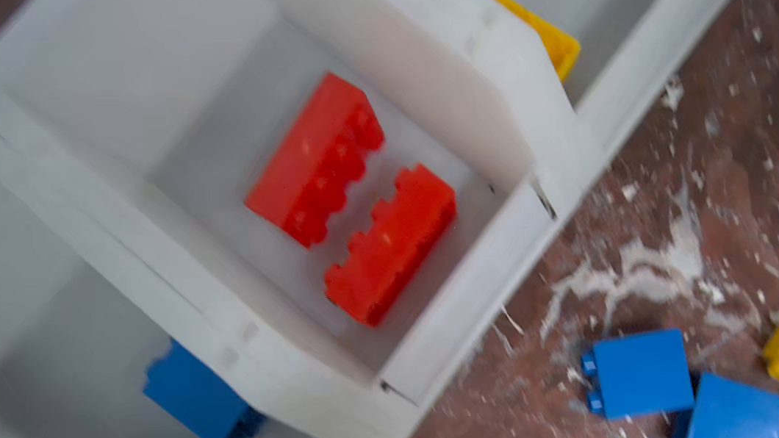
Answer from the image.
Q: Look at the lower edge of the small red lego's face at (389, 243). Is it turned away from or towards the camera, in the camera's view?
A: towards
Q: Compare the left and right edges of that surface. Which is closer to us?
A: right
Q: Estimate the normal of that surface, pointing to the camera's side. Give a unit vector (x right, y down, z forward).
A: (-0.16, -0.27, -0.95)
